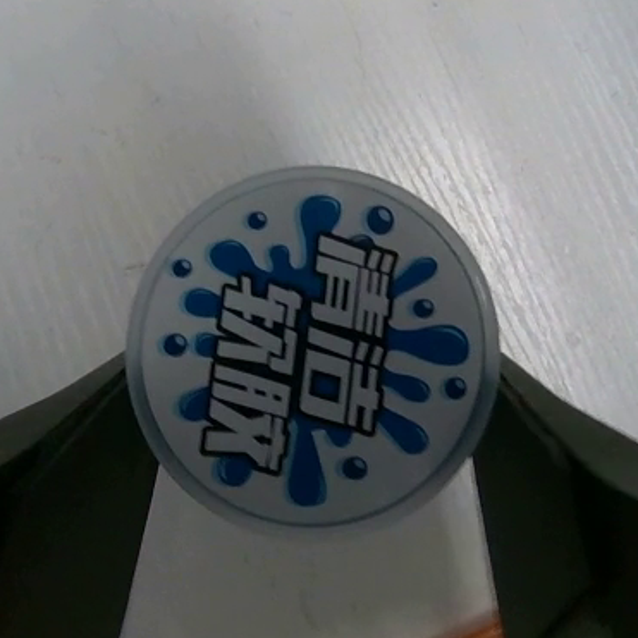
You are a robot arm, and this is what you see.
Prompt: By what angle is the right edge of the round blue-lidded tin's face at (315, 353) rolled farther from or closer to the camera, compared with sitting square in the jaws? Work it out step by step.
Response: Normal (right, down, forward): x=-0.06, y=-0.02, z=-1.00
Line between the fingertips: x=1.00, y=0.01, z=-0.04
Result: 1° closer.

